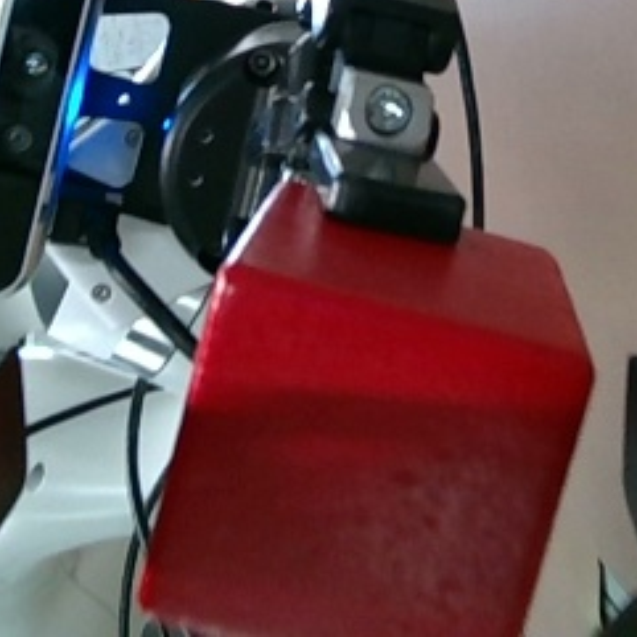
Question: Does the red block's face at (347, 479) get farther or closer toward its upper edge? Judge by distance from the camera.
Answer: closer

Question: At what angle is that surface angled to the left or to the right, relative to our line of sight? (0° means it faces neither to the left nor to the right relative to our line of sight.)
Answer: 0 degrees

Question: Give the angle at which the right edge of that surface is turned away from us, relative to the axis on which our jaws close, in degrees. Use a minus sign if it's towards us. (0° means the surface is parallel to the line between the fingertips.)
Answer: 2

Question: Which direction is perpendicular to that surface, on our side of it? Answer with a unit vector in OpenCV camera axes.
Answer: [-0.03, 0.32, -0.95]

